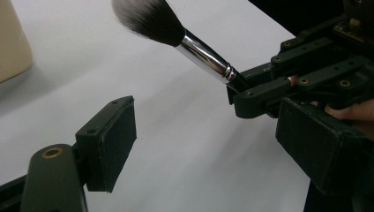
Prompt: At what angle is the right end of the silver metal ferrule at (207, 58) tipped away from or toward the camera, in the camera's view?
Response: 35 degrees away.

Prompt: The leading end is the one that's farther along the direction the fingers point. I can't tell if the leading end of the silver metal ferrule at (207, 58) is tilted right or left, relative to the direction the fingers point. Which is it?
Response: Right.

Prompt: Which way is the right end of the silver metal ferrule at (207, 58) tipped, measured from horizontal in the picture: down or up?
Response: Down.

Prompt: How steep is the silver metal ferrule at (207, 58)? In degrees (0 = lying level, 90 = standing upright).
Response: 24 degrees.

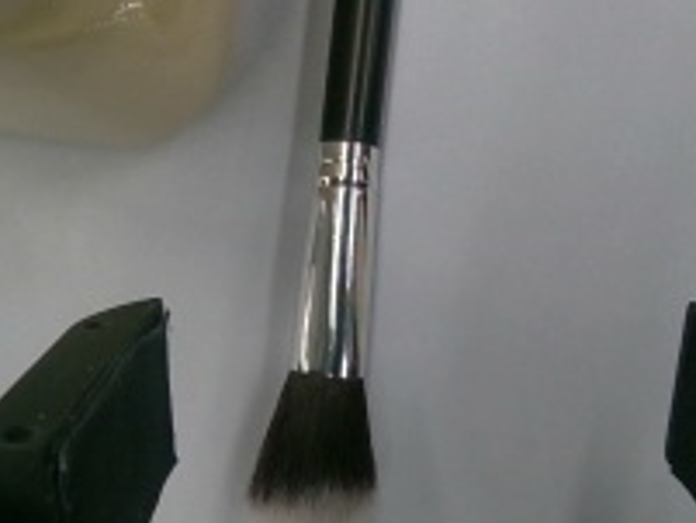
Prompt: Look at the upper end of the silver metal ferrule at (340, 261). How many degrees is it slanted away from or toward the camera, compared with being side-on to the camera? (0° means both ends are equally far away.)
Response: 0 degrees.

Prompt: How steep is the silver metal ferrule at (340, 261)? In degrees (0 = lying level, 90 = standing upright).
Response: 1 degree.

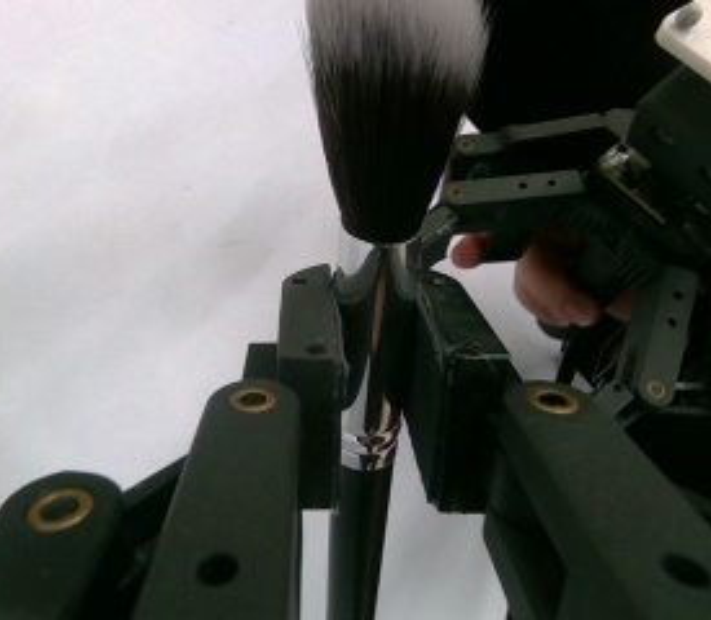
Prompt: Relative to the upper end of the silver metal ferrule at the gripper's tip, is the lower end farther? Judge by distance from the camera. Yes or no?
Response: Yes.

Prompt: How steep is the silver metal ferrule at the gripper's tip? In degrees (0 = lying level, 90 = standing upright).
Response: 42 degrees.

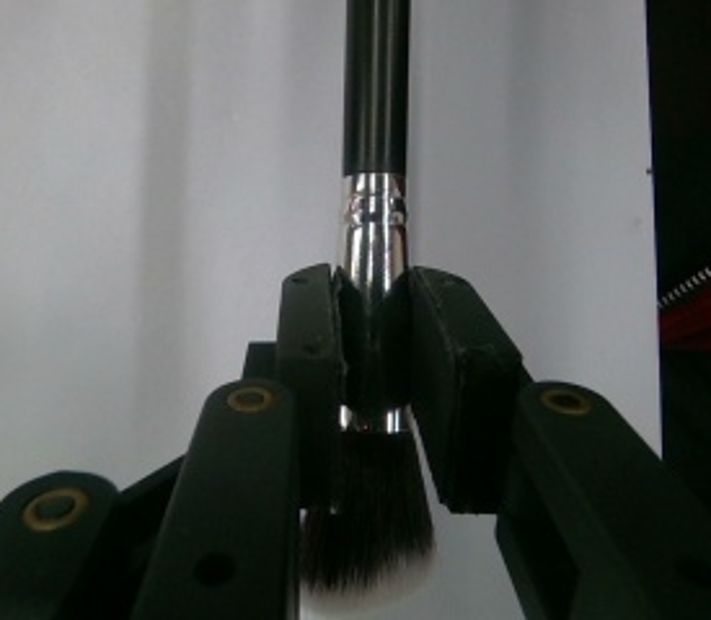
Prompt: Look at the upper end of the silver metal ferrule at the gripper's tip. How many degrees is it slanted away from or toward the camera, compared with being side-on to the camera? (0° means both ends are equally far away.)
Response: 3 degrees toward.

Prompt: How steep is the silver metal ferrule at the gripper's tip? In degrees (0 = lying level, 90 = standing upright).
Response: 6 degrees.

